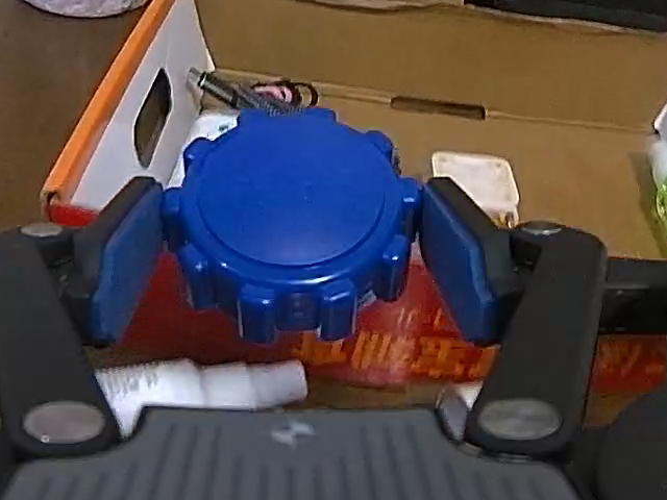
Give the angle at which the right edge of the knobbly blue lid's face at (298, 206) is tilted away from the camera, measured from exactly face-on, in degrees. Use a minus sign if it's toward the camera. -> -3
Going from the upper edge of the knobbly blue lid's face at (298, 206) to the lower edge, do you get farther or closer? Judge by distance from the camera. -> closer
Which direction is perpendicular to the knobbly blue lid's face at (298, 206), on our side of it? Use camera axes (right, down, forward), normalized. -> (-0.02, -0.56, -0.83)
